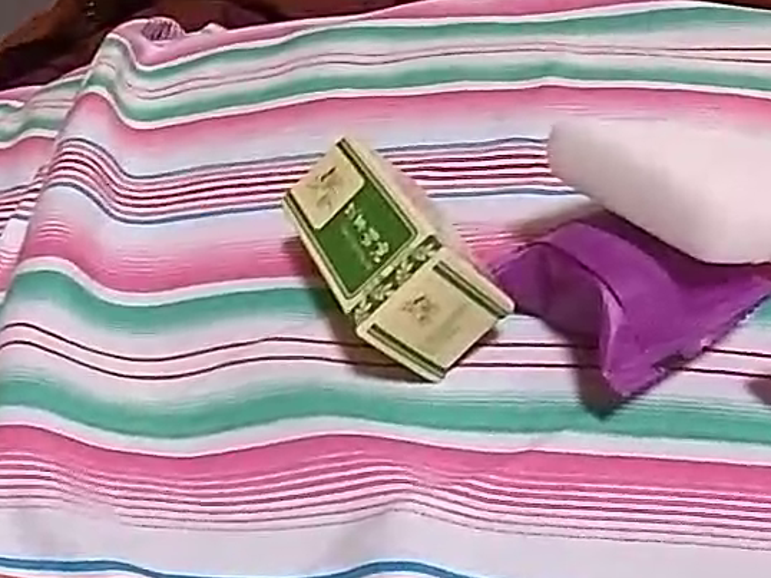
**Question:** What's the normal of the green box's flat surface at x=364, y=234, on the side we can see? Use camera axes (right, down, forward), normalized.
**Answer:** (-0.63, -0.44, -0.64)

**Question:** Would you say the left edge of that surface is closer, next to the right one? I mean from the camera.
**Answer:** No.

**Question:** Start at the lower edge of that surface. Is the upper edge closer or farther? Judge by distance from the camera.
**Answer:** Farther.

